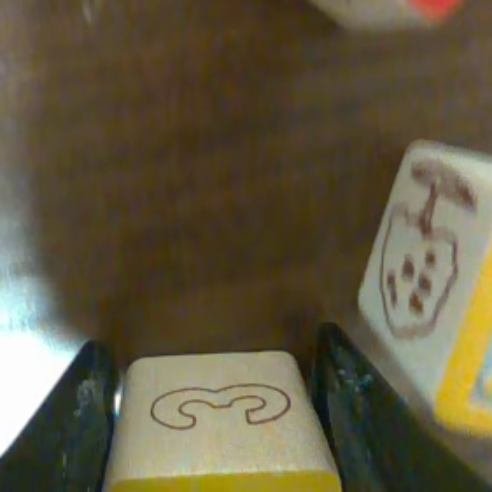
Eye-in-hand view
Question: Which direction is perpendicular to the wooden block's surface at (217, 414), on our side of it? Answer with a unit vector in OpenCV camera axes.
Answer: [0.01, -0.95, -0.30]

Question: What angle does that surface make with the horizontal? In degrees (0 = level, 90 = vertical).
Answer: 88°

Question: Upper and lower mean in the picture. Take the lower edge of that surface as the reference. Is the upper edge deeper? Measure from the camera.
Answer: yes

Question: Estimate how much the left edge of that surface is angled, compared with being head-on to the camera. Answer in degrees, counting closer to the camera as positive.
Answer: 0

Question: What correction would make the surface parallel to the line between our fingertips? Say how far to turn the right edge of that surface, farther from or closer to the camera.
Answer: turn it farther from the camera by 1°

